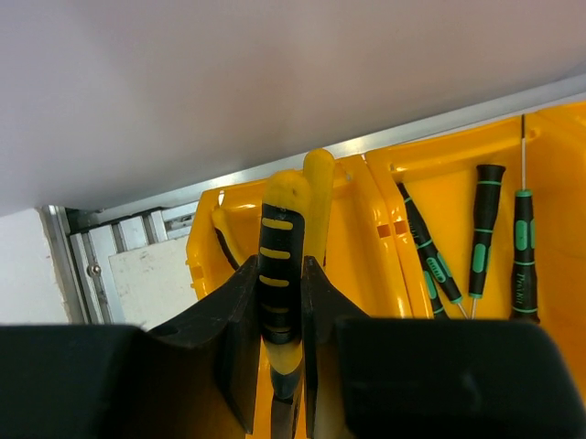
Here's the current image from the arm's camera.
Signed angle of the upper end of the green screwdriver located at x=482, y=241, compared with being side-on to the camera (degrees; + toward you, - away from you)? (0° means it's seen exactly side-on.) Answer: 3
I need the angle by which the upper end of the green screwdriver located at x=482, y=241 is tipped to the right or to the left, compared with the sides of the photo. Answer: to the right by 7 deg
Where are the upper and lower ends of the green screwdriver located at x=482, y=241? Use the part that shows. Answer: x=492, y=164 and x=472, y=318
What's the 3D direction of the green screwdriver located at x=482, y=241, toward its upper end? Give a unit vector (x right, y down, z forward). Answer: x=0.10, y=-0.99, z=-0.05
